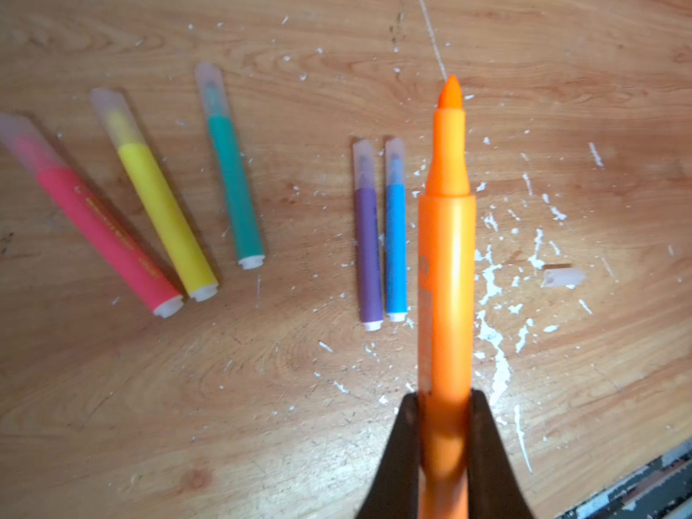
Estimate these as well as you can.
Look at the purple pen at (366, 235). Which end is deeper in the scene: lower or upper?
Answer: Upper
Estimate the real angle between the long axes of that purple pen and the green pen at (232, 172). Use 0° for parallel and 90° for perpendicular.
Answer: 13 degrees
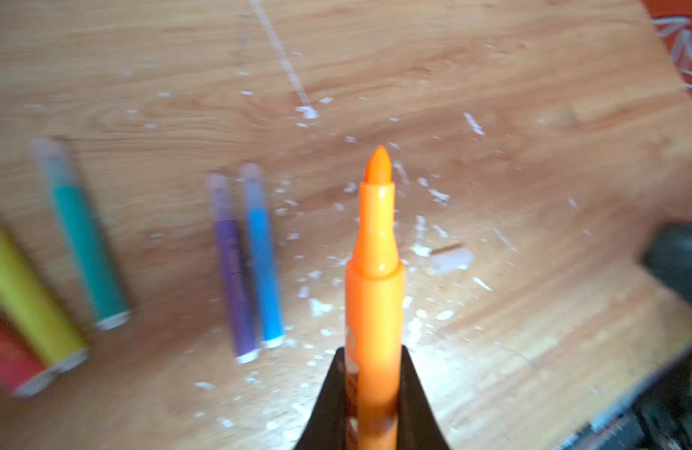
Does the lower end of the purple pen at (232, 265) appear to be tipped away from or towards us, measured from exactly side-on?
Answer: Towards
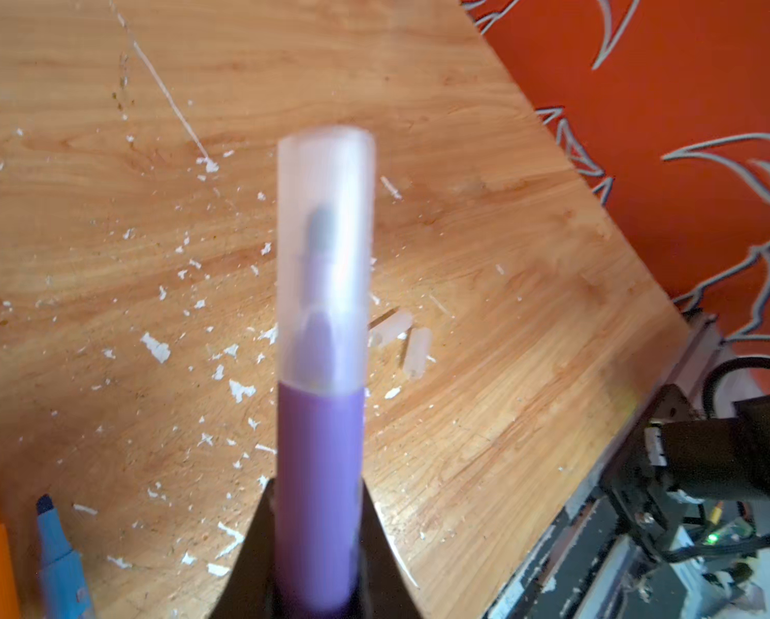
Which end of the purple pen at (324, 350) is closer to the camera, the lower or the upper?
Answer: Upper
